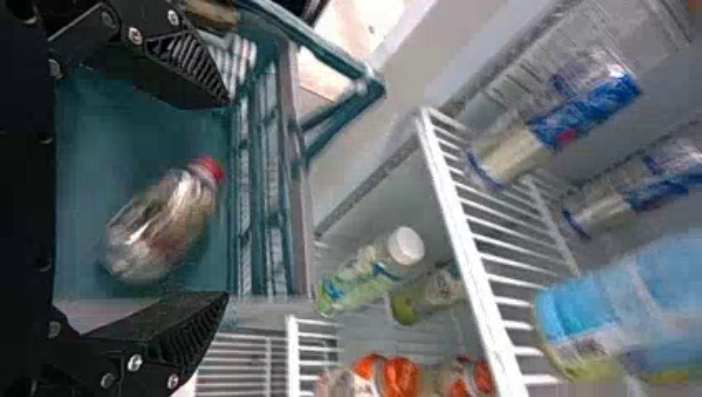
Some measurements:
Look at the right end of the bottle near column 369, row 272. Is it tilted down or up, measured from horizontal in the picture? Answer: up
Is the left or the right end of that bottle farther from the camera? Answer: left
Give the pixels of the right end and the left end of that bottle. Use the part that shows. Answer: column 420, row 238 and column 317, row 308
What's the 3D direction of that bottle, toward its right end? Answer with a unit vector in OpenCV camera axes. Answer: [0.61, -0.55, -0.57]
